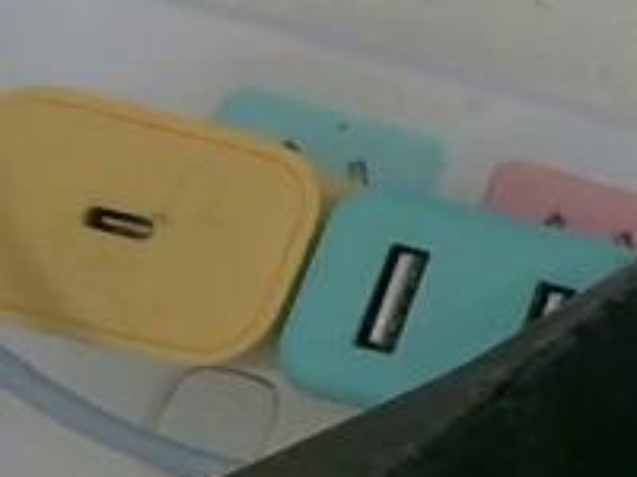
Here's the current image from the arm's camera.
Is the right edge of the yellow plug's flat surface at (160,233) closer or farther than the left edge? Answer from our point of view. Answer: Closer
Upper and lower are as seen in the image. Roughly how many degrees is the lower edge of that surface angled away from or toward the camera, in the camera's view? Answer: 11 degrees toward the camera
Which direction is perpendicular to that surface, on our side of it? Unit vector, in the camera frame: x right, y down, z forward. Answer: [-0.35, -0.17, -0.92]
